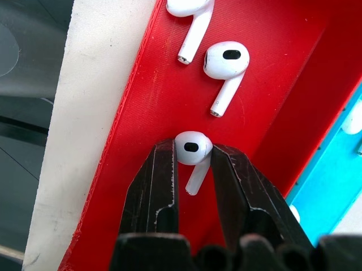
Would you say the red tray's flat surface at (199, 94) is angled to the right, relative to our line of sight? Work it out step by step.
Normal (right, down, forward): x=0.12, y=0.33, z=-0.94
Result: Yes.
